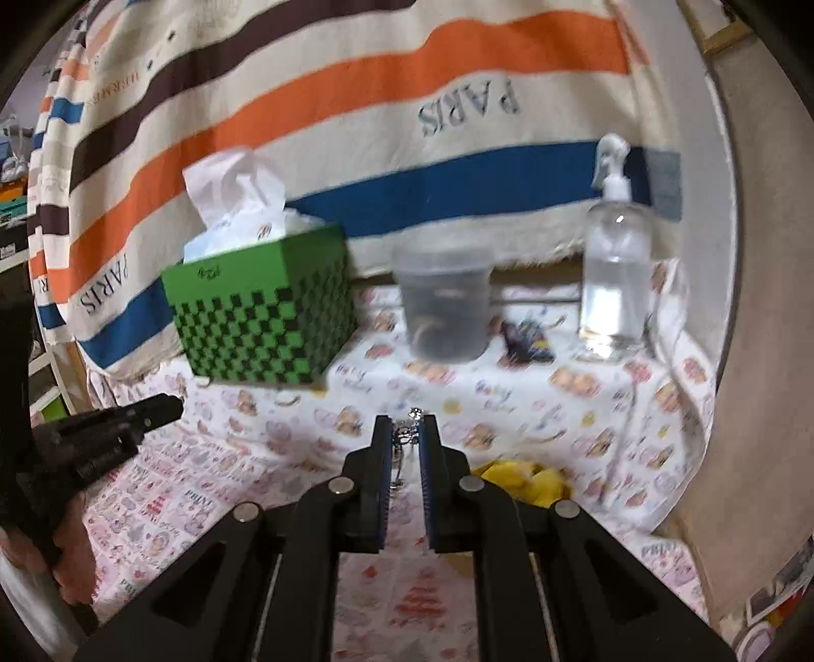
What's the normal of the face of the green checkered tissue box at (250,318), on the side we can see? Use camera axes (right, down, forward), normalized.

(-0.17, 0.41, -0.90)

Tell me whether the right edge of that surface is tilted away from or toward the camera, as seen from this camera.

Toward the camera.

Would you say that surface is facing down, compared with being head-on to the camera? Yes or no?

Yes.

